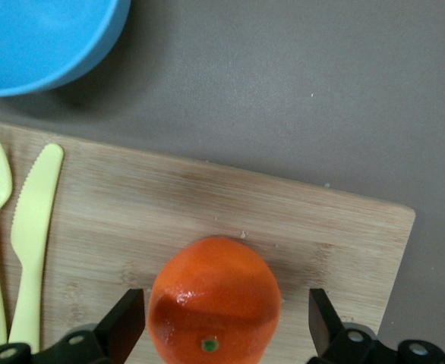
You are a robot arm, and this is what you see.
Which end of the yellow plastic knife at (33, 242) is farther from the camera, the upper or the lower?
lower
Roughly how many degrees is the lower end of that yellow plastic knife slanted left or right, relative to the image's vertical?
6 degrees left
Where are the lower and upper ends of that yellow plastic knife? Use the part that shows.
(20, 356) and (43, 142)
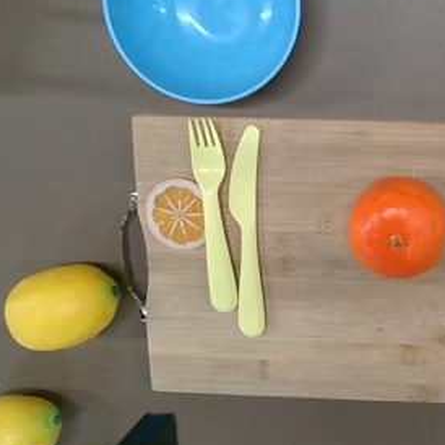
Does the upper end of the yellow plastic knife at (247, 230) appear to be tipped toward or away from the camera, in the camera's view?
toward
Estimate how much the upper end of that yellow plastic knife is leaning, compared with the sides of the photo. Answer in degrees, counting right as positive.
-3
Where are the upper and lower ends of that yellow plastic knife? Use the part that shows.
(241, 125) and (253, 335)
